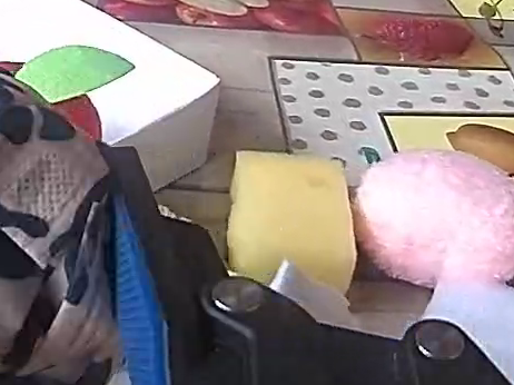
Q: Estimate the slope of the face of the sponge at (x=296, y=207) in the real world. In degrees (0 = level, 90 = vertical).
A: 3 deg
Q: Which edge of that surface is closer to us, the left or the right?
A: the left edge
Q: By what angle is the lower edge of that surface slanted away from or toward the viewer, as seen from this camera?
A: 48 deg toward the viewer
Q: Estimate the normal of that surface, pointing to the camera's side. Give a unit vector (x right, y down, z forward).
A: x=0.15, y=-0.75, z=-0.65
